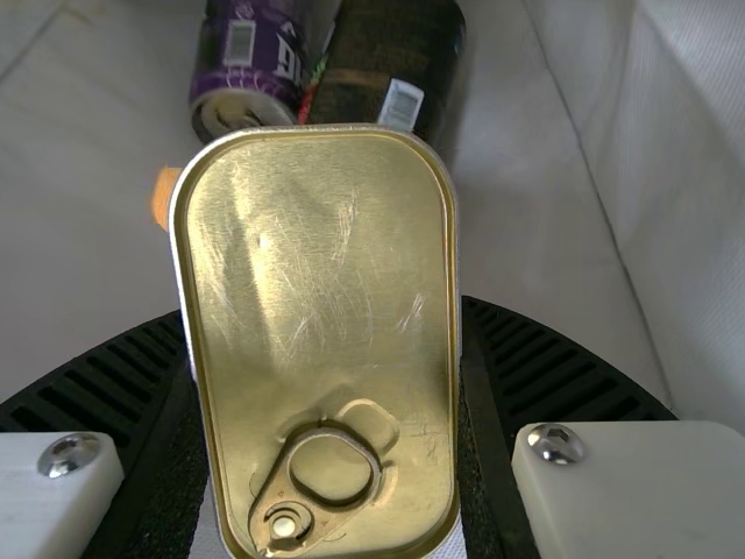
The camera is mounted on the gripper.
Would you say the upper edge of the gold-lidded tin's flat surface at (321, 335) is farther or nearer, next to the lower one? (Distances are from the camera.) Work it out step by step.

Normal (right, down, forward): (0.10, 0.11, -0.99)
Result: nearer

